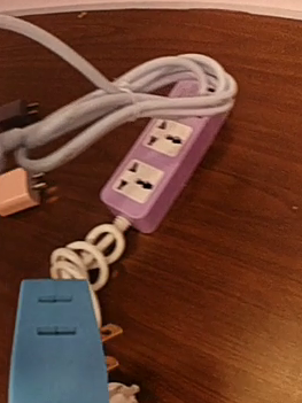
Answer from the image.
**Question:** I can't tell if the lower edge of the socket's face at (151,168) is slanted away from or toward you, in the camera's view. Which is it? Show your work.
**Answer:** Normal (right, down, forward): x=-0.26, y=-0.44, z=-0.86
Result: Toward.

